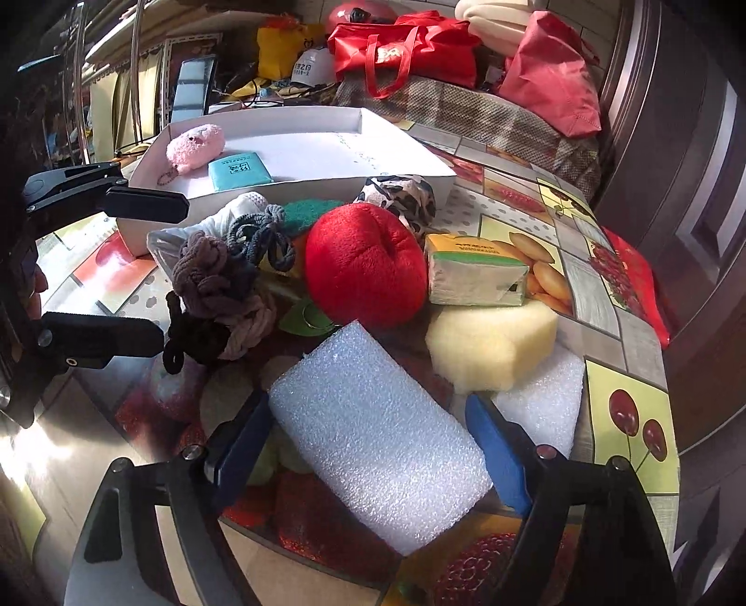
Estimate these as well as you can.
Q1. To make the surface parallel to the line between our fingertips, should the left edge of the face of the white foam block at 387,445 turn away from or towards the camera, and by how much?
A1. Turn it towards the camera by 9 degrees

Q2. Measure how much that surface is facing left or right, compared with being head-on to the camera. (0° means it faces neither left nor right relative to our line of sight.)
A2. Left by 5 degrees

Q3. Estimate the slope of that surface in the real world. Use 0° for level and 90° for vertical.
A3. 17 degrees

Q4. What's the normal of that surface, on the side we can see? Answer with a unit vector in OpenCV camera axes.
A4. x=-0.13, y=-0.57, z=-0.81

